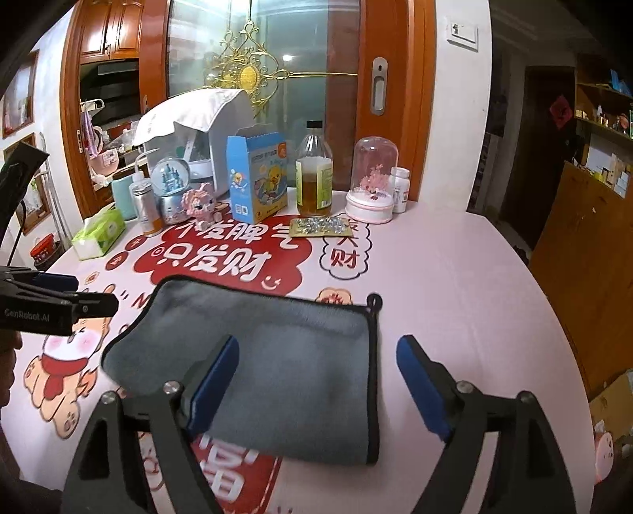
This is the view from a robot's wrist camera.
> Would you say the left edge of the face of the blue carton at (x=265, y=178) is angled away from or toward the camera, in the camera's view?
Toward
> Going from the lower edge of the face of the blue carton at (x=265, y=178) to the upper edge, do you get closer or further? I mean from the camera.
Closer
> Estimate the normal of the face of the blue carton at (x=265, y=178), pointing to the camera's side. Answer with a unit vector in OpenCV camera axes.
[0.88, 0.29, -0.38]
